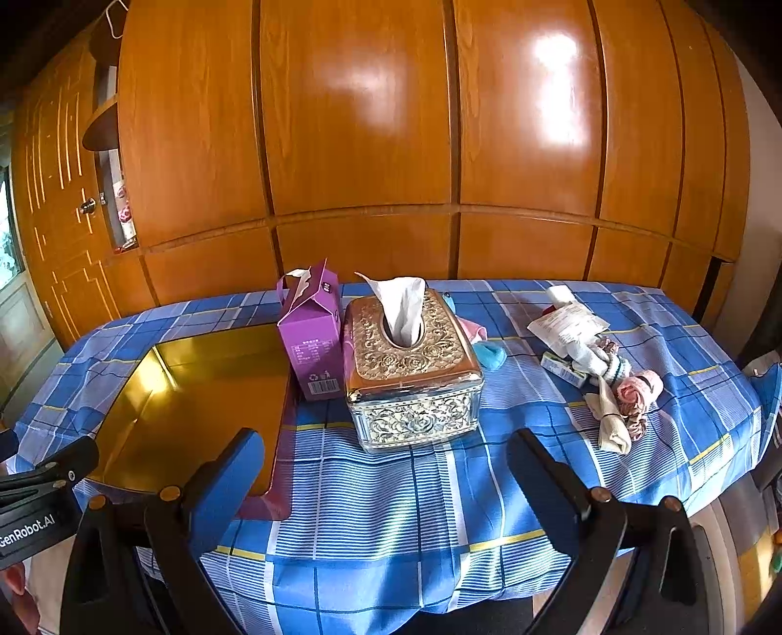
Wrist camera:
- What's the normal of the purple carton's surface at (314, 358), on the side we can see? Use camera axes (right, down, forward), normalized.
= (0.17, 0.50, -0.85)
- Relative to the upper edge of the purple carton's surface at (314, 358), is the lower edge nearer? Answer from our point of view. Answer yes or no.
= no
